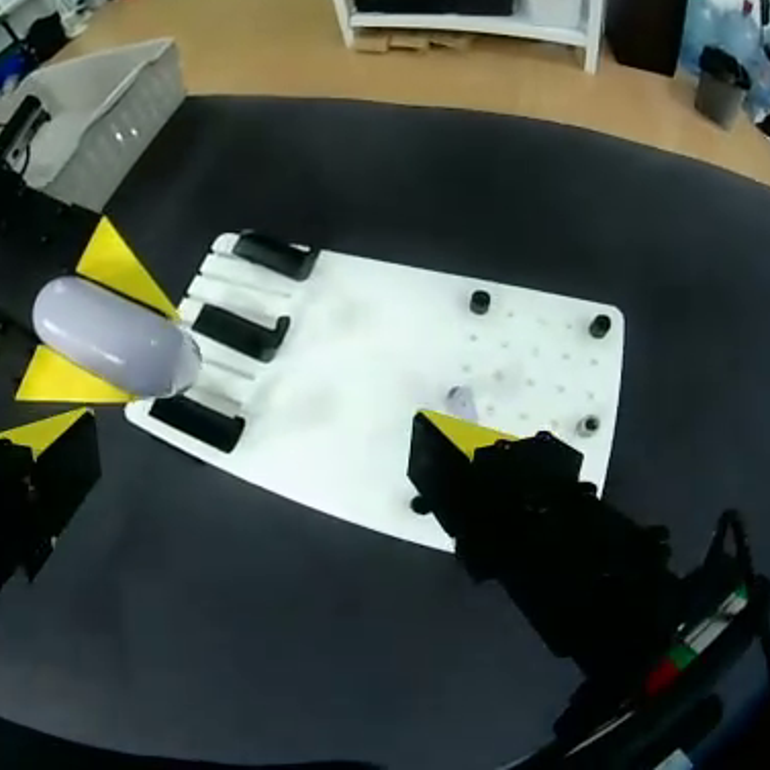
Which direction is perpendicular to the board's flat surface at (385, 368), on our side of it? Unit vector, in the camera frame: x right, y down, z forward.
x=-0.07, y=-0.30, z=-0.95
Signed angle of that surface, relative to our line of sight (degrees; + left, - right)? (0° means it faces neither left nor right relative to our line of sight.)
4
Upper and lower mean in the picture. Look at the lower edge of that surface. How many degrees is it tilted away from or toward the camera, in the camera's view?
20 deg toward
